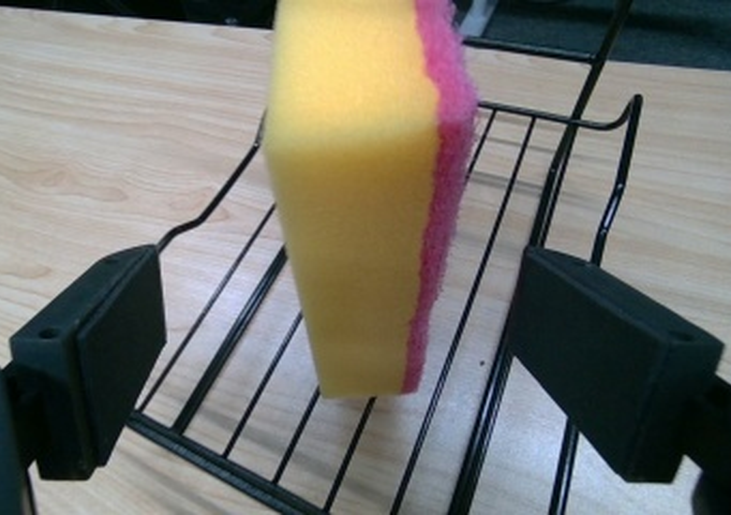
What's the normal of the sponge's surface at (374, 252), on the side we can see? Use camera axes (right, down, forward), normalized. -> [0.03, 0.81, -0.58]
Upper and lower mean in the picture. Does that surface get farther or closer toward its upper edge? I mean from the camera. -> Closer.
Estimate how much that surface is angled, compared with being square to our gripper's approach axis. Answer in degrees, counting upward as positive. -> -37
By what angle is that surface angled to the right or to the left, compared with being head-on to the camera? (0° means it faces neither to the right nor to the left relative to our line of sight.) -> 4° to the right.
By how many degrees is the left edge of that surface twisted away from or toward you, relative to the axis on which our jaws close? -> 3° away from me.
